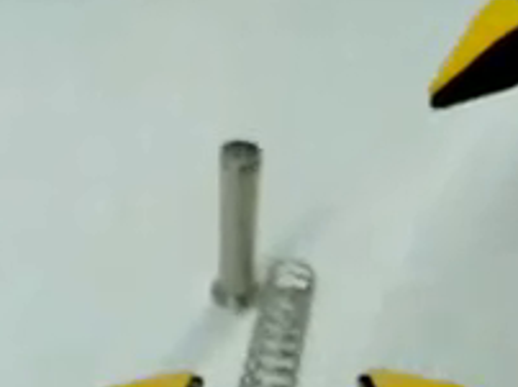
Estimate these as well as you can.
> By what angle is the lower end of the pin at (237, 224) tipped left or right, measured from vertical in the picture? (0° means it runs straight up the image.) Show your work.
Ends: lower (235, 308); upper (239, 139)
Result: left by 1 degree
